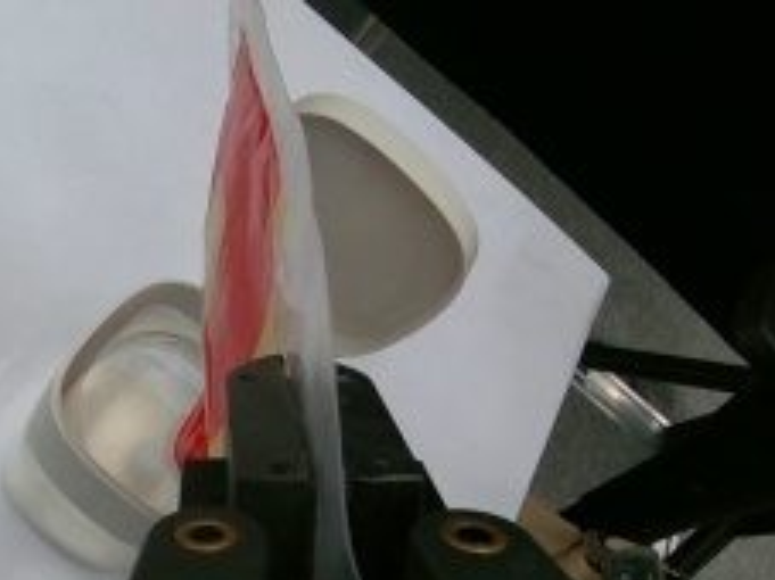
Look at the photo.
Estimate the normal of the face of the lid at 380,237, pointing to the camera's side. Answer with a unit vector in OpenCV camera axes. (-0.32, 0.53, -0.78)
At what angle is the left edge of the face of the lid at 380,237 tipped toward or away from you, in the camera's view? Away from me by 22 degrees
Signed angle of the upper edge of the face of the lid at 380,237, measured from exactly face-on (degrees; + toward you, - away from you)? 31
